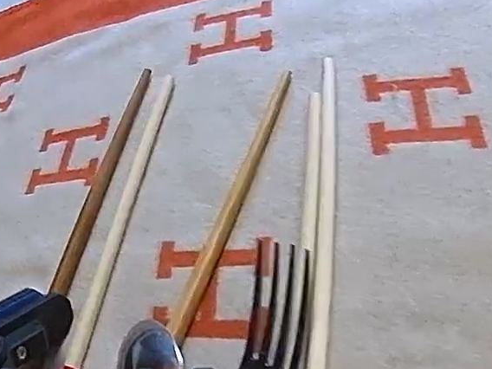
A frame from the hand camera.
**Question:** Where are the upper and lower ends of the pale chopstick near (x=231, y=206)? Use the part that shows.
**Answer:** (x=289, y=71) and (x=171, y=340)

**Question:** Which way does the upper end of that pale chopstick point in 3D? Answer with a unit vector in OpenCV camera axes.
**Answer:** (0.35, -0.81, 0.46)

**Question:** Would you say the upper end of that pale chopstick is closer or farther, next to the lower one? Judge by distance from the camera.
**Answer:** farther

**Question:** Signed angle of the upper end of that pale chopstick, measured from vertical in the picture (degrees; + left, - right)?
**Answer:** -24

